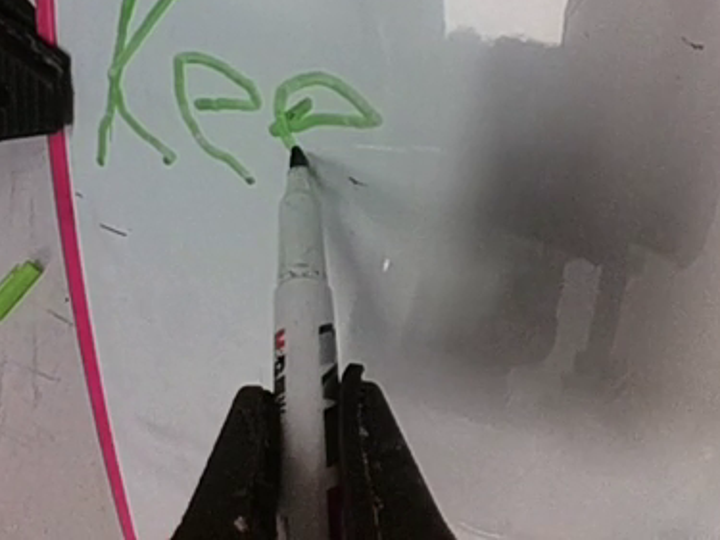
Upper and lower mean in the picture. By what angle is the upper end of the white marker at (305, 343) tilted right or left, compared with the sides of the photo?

2 degrees left

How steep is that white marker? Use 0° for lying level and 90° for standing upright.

24 degrees

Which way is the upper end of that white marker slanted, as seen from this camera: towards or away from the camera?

away from the camera

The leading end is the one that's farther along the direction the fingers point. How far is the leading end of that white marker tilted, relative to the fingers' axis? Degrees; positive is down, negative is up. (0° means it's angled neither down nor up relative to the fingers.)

1

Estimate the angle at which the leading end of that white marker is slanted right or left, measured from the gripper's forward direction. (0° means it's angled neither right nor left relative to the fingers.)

1 degree left

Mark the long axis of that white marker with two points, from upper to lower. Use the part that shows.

(297, 146) and (313, 539)

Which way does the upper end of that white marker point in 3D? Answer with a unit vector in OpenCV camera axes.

(-0.10, -0.67, 0.74)

